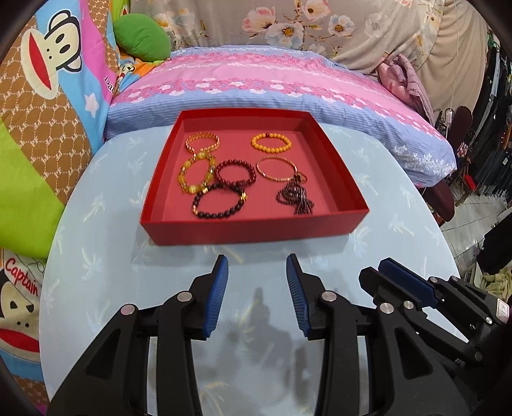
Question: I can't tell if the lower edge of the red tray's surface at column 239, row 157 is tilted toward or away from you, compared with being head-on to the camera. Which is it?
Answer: toward me

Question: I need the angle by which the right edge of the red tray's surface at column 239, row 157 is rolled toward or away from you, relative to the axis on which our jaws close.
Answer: away from me by 4 deg

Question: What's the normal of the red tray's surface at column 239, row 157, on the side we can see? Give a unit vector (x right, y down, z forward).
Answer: (0.08, -0.60, -0.80)

